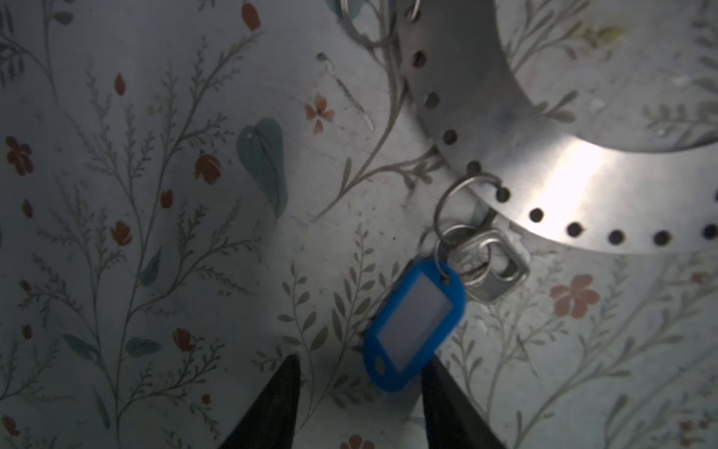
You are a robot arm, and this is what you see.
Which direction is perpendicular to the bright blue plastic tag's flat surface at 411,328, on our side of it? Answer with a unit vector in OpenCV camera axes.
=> [-0.66, -0.16, -0.74]
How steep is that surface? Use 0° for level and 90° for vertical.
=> 37°
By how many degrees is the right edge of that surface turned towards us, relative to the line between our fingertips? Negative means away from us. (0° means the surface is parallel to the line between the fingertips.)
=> 41
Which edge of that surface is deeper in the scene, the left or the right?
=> left
